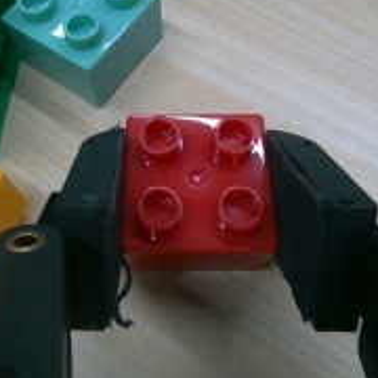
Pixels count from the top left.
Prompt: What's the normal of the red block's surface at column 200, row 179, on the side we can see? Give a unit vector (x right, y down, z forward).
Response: [0.08, -0.39, -0.92]

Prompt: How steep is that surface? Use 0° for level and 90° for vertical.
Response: 4 degrees

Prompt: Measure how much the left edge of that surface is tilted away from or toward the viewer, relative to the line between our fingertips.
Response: 1 degree toward the viewer

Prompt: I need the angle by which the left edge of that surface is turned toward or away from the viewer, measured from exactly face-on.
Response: 7 degrees toward the viewer

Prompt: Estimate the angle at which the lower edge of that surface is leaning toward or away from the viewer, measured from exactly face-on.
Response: 24 degrees toward the viewer

